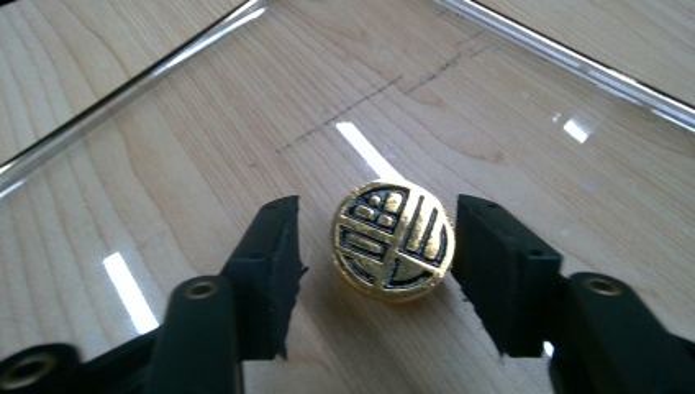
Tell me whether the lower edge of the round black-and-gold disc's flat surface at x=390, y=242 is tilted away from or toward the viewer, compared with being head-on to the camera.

Toward the viewer

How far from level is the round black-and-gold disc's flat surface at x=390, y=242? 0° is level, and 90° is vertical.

6°

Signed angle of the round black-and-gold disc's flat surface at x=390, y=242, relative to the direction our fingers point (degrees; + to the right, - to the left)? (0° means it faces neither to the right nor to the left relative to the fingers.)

-2

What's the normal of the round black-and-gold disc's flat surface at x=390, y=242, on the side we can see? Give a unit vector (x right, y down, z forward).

[-0.02, -0.36, -0.93]

